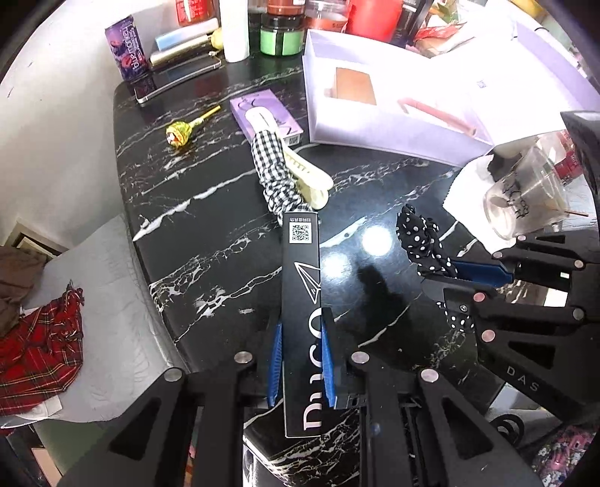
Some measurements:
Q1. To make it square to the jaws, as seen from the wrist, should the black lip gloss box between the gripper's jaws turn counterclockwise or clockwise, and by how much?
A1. Turn it 1 degree counterclockwise

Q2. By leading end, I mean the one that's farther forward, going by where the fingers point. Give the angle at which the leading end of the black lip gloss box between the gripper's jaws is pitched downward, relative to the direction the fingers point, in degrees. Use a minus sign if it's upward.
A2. -61

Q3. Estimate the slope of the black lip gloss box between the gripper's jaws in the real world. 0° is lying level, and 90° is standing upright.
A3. 3 degrees

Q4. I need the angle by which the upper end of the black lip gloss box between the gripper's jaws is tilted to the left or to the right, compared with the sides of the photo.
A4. 1 degree to the right

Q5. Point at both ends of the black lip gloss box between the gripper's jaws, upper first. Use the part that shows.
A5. [302, 212] and [300, 437]

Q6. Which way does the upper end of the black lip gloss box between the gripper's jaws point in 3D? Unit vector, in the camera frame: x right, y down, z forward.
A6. (0.01, -0.96, 0.27)

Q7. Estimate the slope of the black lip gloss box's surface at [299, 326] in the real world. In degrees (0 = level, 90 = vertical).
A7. 4 degrees

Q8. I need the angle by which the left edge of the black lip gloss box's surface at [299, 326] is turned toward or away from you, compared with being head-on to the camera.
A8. 3 degrees toward me

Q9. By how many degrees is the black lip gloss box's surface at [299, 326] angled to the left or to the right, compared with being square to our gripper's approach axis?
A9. 2 degrees to the right

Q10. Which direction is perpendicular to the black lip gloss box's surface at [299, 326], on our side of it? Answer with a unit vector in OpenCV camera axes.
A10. (0.05, -0.27, -0.96)

